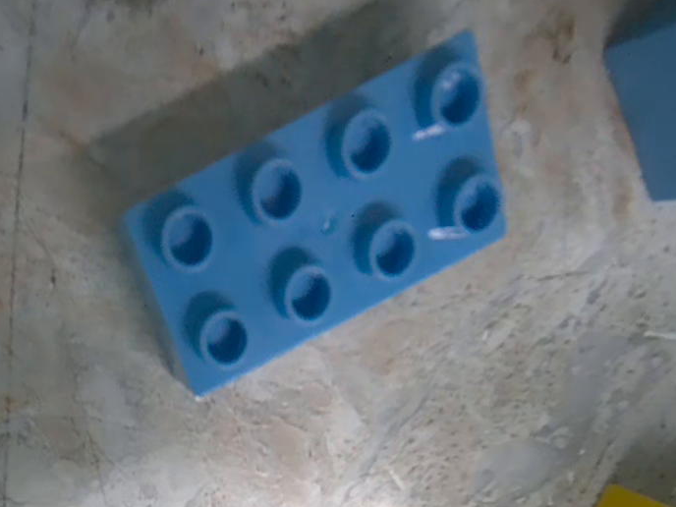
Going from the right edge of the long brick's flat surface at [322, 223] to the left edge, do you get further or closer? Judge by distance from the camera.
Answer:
Closer.
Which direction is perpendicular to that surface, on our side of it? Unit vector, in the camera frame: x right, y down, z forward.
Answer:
x=0.40, y=0.02, z=-0.92
